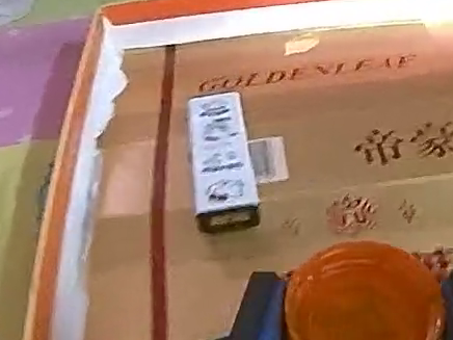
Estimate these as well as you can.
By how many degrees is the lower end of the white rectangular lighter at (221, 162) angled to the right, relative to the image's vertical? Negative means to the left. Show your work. Ends: lower (229, 231); upper (214, 93)
Result: 6
